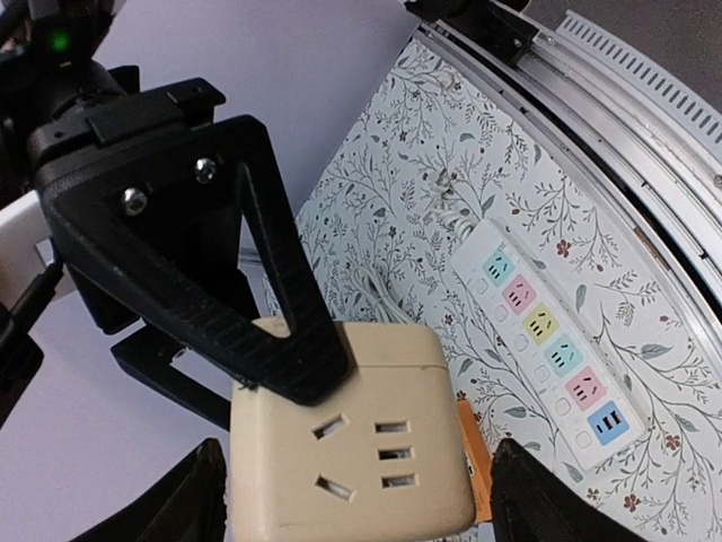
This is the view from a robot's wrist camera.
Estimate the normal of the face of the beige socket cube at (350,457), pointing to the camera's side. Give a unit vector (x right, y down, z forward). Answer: (0.23, -0.57, -0.79)
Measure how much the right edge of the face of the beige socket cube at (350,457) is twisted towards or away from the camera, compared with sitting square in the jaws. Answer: away by 13°
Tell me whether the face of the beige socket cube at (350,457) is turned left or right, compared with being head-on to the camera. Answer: right
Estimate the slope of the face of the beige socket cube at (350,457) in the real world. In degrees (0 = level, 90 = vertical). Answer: 69°
